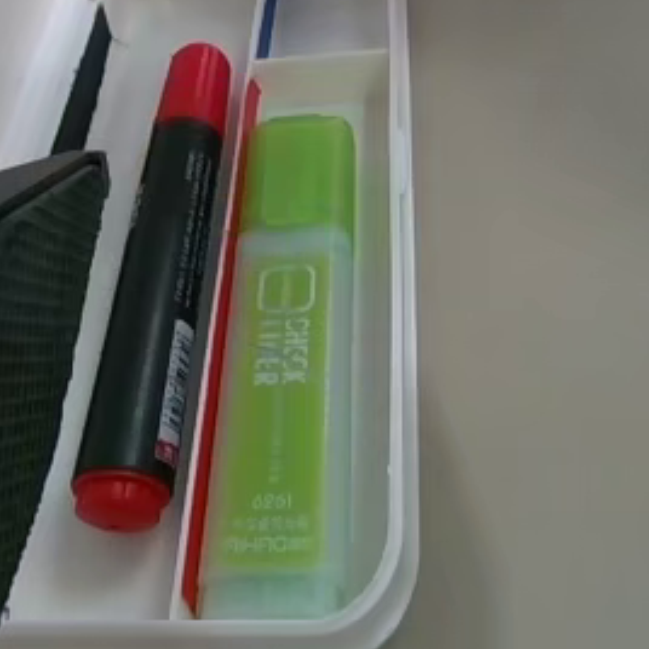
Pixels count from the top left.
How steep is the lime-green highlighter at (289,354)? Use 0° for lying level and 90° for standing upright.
3°

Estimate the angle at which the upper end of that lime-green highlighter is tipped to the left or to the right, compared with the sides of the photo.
4° right

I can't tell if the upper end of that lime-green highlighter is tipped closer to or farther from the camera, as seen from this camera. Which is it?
farther

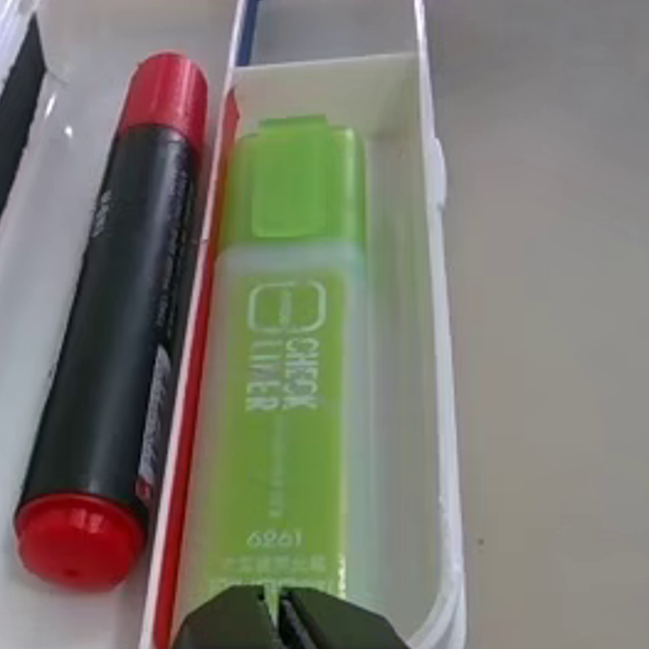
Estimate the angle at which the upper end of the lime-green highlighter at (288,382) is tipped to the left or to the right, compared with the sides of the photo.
3° right

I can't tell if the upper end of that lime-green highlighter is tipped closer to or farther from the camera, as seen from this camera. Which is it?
farther

